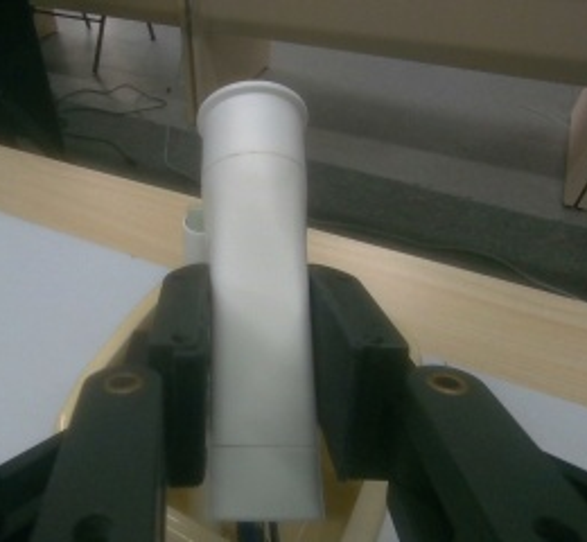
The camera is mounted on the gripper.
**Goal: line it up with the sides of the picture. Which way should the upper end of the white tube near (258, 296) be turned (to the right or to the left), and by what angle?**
Turn it 3° right

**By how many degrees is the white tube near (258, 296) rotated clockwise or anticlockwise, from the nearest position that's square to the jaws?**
1° anticlockwise

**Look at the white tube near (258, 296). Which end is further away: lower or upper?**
Upper

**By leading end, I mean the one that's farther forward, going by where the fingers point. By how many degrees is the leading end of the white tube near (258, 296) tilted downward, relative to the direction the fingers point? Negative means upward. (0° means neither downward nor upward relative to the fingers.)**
-51

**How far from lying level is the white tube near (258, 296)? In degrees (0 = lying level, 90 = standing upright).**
24°

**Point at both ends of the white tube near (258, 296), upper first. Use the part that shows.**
(247, 83) and (268, 518)

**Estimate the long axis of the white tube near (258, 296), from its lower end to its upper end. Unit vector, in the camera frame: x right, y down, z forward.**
[-0.07, -0.93, 0.35]

